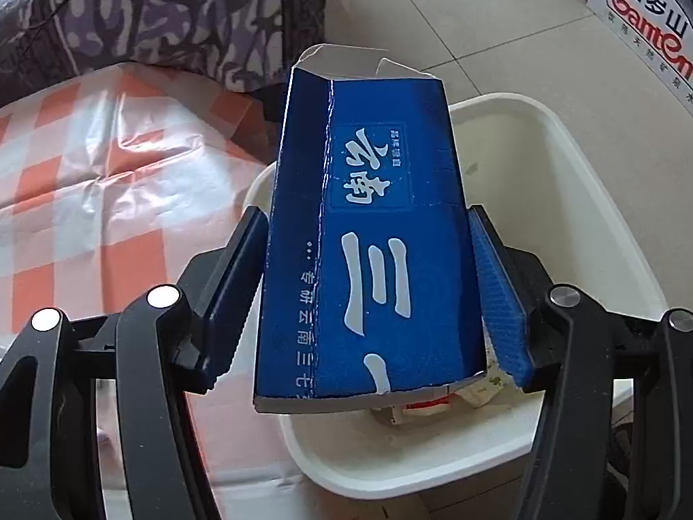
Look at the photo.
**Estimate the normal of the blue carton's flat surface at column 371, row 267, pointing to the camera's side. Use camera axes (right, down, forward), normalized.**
[0.02, -0.34, -0.94]

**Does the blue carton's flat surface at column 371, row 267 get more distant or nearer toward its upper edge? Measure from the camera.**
more distant

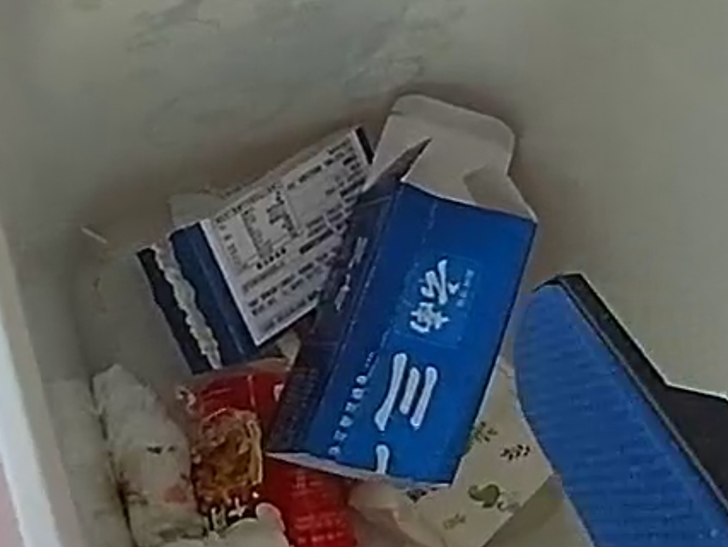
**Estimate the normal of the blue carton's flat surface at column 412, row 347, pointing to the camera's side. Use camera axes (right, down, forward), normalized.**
[-0.08, -0.27, -0.96]

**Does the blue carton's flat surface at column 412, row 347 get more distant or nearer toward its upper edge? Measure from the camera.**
more distant

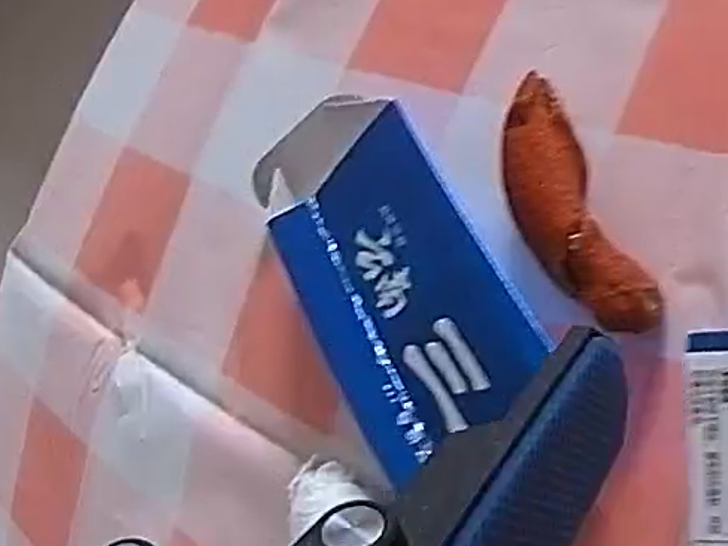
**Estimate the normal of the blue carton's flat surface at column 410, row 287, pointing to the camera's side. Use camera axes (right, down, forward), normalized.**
[-0.68, -0.25, -0.69]

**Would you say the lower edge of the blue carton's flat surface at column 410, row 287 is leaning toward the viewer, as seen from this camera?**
yep

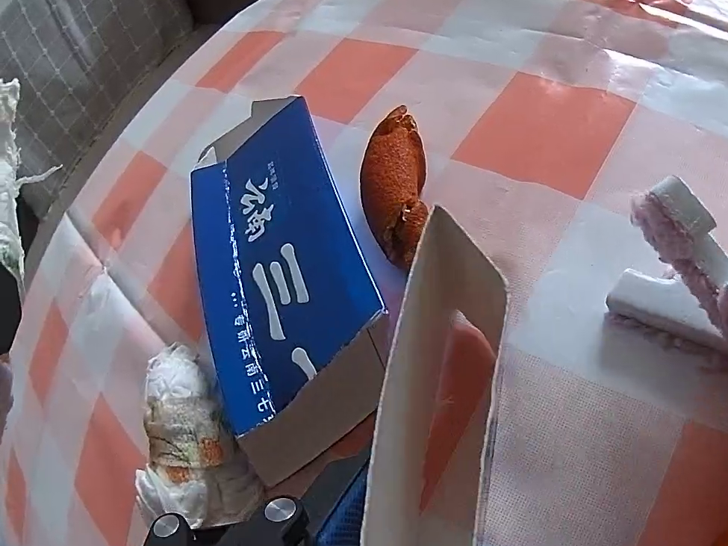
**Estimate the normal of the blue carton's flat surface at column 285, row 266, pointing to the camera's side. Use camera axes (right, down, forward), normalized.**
[-0.50, -0.40, -0.77]

